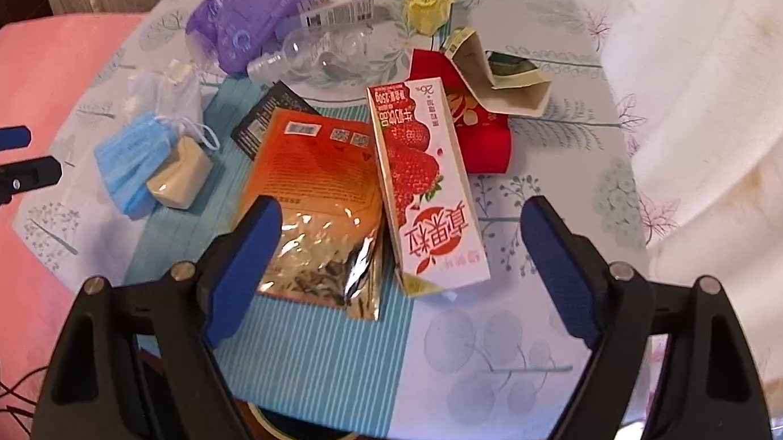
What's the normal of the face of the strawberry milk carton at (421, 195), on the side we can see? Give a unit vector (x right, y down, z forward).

(0.03, -0.09, -1.00)

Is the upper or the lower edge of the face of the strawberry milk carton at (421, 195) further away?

upper

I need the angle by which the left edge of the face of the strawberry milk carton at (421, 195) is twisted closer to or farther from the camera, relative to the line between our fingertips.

3° closer

